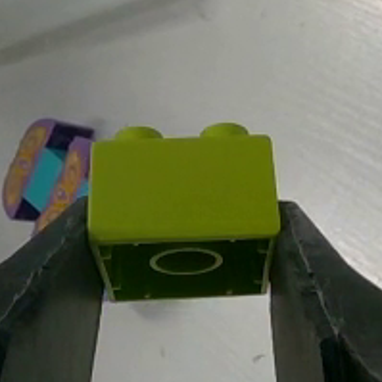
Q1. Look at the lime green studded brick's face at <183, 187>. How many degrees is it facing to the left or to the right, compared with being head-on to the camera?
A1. 1 degree left.

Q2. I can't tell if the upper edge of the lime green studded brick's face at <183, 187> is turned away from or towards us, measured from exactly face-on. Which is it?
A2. Away.

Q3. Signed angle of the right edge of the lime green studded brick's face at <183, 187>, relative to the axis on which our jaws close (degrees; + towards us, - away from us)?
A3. -2

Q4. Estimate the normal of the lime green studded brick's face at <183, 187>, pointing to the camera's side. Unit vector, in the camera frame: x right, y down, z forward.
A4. x=0.00, y=-0.39, z=-0.92

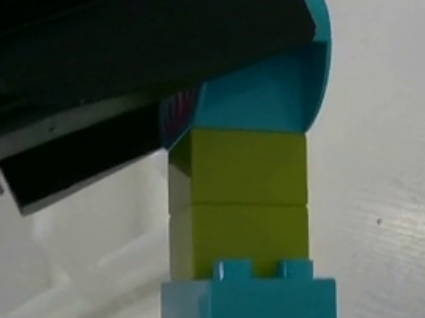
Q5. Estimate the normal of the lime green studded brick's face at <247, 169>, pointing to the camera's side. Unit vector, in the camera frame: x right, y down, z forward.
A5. x=0.18, y=-0.20, z=-0.96

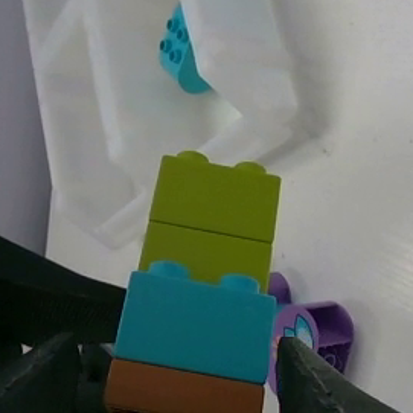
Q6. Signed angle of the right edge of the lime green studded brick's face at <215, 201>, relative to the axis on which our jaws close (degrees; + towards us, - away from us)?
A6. -7

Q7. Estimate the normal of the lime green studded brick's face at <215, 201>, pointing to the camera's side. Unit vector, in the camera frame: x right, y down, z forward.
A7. x=0.13, y=-0.47, z=-0.87

